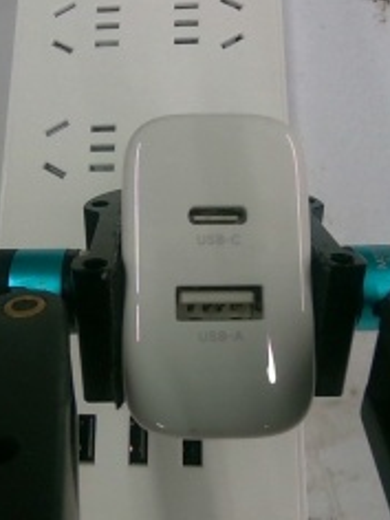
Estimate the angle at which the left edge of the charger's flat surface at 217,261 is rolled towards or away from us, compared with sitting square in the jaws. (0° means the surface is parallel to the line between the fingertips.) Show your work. Normal (right, down, forward): [0.01, -0.20, -0.98]
Line between the fingertips: [1.00, 0.00, 0.08]
Result: away from us by 4°
